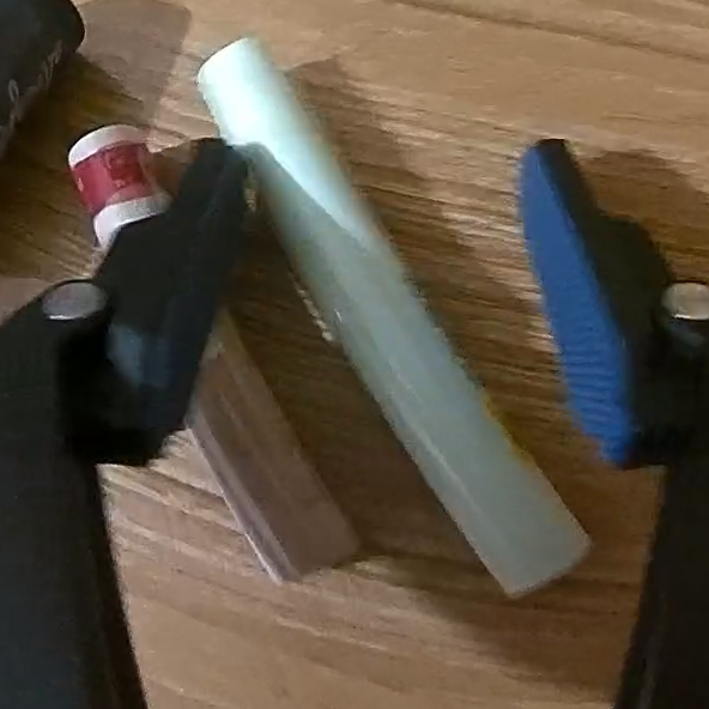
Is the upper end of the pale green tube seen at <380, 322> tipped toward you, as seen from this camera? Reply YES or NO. NO
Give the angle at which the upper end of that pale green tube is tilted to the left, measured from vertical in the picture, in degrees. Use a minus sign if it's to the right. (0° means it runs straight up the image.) 32
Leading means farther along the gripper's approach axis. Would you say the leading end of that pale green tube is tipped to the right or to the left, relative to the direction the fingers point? To the left
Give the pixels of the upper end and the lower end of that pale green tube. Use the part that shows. <224, 48> and <553, 579>
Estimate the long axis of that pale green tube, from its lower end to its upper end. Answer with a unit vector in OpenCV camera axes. [-0.49, -0.86, 0.11]
